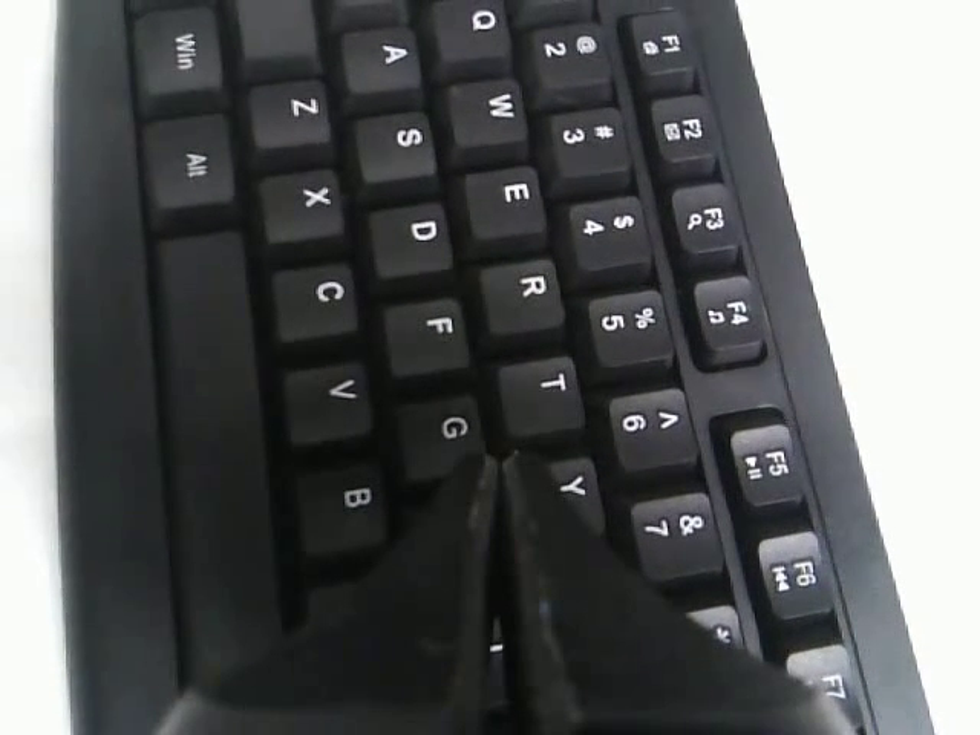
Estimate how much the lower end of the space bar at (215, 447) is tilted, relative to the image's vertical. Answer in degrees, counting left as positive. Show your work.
Ends: lower (234, 673); upper (196, 234)
Result: -5
